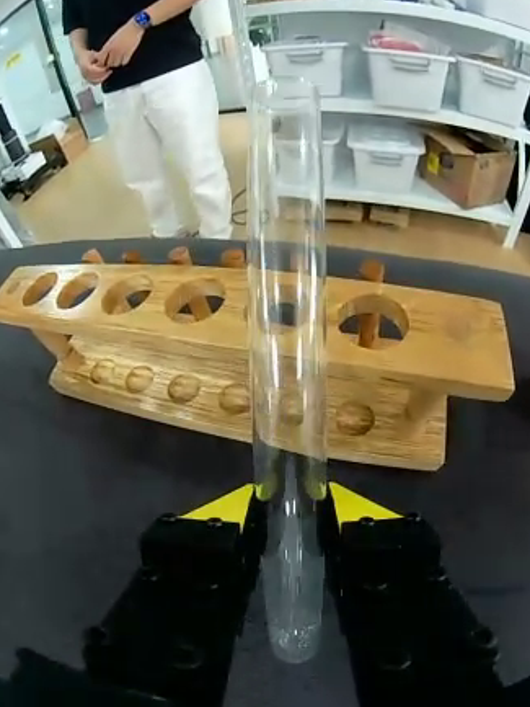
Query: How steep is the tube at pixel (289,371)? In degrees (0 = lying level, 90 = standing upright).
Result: 35°
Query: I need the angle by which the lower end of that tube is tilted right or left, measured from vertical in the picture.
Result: 1° right
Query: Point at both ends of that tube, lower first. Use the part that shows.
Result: (300,662) and (285,79)
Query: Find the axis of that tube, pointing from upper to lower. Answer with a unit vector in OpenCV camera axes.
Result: [0.03, 1.00, 0.04]
